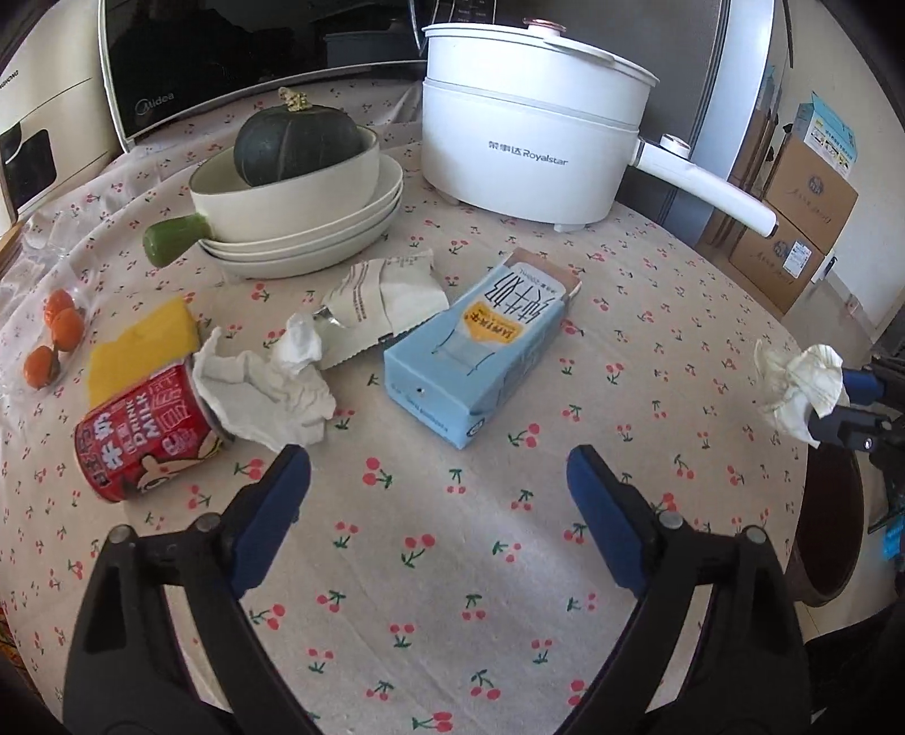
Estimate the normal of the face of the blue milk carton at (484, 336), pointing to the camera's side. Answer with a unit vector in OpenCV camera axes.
[0.12, -0.60, -0.79]

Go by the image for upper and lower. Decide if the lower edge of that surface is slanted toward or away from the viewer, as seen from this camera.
Toward

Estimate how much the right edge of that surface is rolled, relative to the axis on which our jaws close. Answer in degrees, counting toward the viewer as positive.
-4

